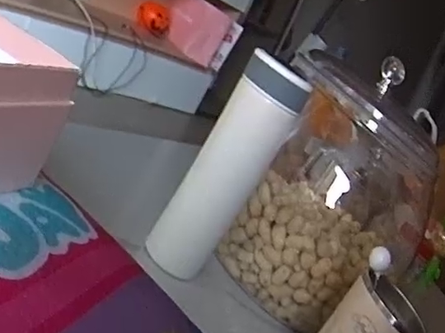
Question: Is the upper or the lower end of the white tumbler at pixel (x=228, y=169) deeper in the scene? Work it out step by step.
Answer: Ends: lower (x=161, y=269); upper (x=286, y=65)
Axis, upper to lower (right, down, forward): [-0.54, 0.79, 0.29]
Result: Lower.

